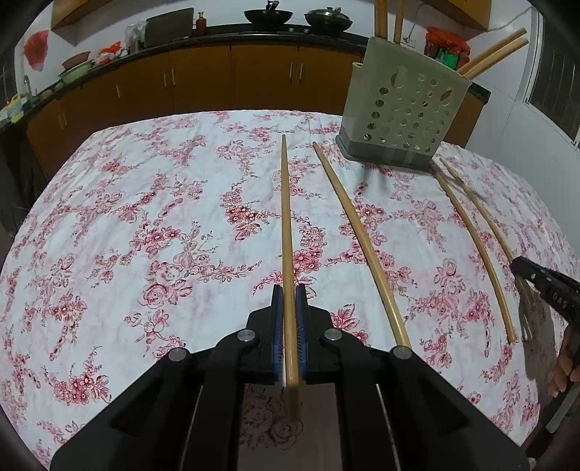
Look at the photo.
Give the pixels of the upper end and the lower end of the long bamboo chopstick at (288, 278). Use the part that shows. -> (283, 134) and (294, 419)
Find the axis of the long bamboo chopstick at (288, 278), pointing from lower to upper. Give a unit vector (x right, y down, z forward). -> (-0.04, -0.75, 0.66)
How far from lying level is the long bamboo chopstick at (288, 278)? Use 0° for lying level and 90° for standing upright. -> 3 deg
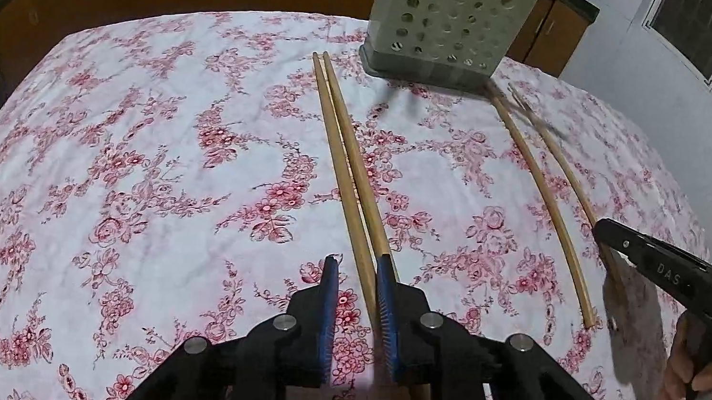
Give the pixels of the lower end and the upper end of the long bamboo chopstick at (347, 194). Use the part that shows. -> (380, 335) and (315, 52)
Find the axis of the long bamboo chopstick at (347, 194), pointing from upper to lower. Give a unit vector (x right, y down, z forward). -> (0.20, 0.82, -0.54)
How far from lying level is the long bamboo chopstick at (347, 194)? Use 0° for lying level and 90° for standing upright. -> 0 deg
